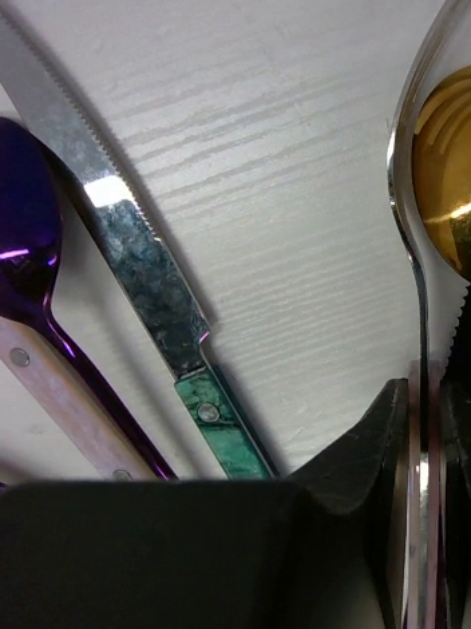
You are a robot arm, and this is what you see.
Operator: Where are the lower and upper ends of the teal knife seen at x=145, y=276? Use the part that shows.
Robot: x=257, y=485 and x=0, y=7
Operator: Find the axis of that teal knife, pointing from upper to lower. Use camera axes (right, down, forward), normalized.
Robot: (0.43, 0.90, 0.05)
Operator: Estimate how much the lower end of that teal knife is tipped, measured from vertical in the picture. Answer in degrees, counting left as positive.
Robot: -28
